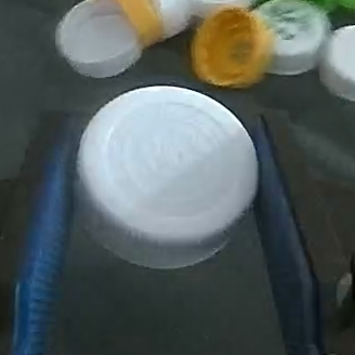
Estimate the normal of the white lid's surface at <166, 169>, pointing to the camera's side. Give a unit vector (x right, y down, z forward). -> [-0.03, -0.41, -0.91]
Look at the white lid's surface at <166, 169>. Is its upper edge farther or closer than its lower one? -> Farther.
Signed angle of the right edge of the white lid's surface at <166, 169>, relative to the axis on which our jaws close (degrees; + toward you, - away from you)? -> 4
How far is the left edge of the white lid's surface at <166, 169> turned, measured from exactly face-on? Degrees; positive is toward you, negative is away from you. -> -3
